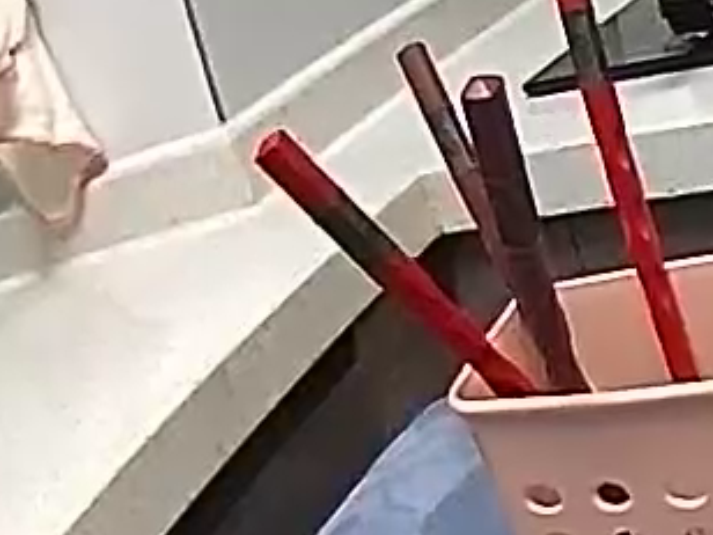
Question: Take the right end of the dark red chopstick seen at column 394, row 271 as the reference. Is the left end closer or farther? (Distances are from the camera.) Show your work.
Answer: Ends: left column 261, row 138; right column 531, row 402
Axis, right to left (right, down, forward): x=-0.68, y=-0.62, z=-0.39
Result: closer

